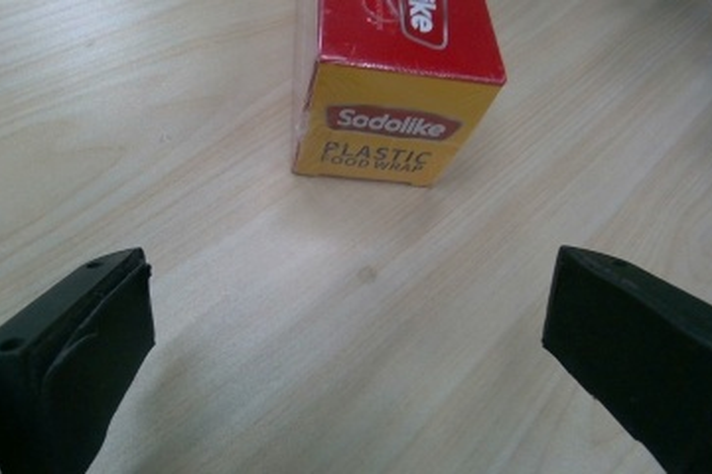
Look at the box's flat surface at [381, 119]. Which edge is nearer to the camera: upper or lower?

the upper edge

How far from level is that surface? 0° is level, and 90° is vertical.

88°

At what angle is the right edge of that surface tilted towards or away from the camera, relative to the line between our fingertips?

1° towards the camera

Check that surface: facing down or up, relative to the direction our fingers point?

down

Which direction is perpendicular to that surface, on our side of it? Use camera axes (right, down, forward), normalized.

x=0.04, y=0.88, z=-0.47

